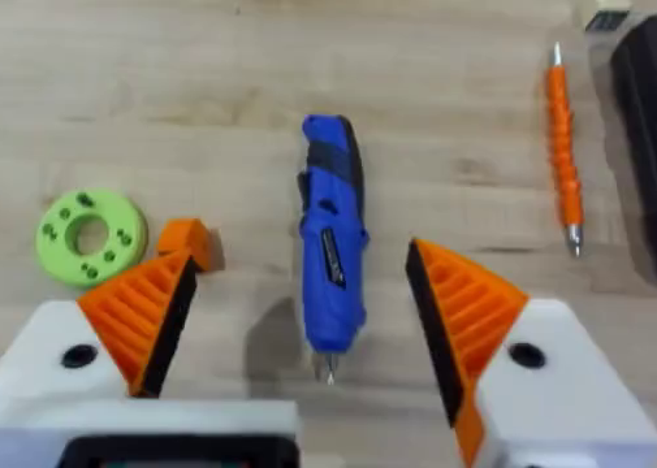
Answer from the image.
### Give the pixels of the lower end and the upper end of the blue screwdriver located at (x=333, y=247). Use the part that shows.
(x=334, y=384) and (x=332, y=114)

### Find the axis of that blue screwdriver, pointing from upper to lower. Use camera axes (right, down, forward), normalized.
x=0.01, y=0.95, z=-0.30

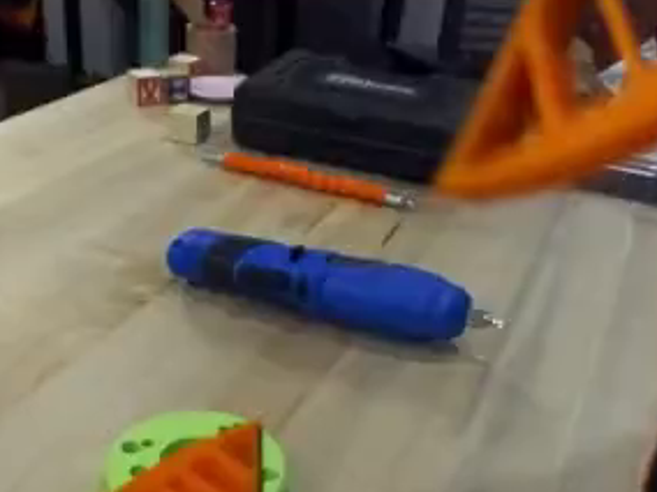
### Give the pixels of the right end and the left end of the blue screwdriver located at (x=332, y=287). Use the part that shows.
(x=501, y=324) and (x=167, y=250)

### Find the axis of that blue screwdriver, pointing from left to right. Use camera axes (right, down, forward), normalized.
x=0.94, y=0.20, z=-0.28

